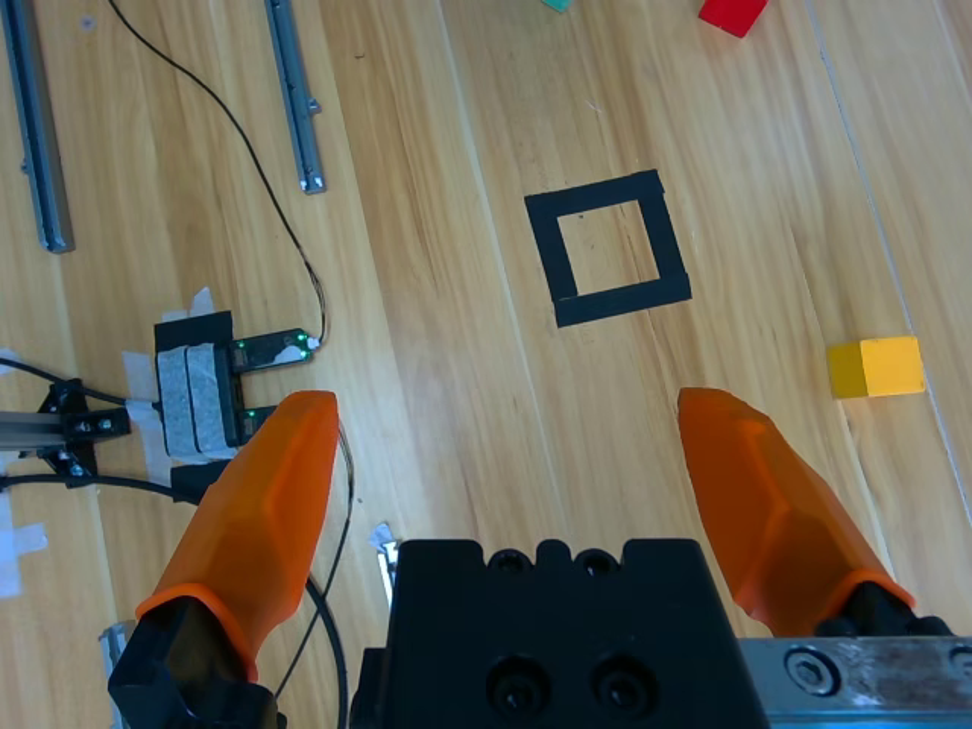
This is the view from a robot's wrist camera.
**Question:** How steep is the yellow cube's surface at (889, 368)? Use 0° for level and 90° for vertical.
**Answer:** 1°

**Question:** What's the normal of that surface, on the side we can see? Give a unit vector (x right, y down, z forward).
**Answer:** x=0.01, y=-0.12, z=-0.99

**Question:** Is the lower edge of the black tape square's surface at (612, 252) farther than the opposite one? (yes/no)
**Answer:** no

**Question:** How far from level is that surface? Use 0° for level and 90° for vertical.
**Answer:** 0°

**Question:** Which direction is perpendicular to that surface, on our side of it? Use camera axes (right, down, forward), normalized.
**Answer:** x=0.02, y=-0.13, z=-0.99

